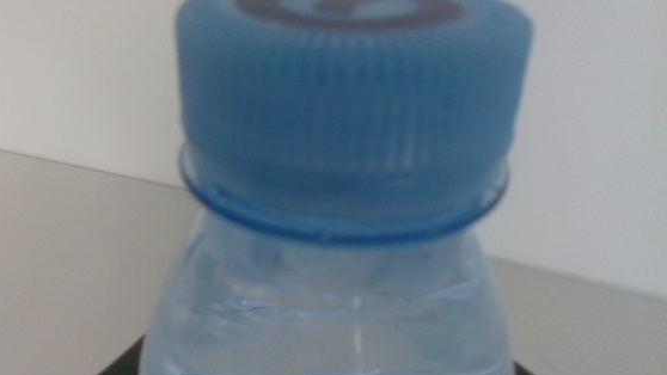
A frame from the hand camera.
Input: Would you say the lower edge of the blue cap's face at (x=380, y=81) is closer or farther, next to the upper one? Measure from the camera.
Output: Farther.
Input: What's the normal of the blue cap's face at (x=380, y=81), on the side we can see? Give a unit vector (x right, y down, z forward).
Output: [-0.17, 0.37, -0.91]
